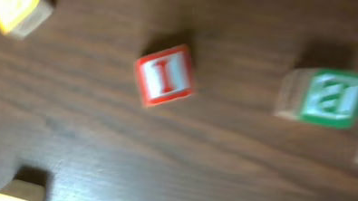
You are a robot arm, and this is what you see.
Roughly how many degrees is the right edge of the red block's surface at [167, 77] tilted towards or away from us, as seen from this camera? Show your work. Normal (right, down, forward): (0.11, 0.09, -0.99)
Result: 4 degrees away from us
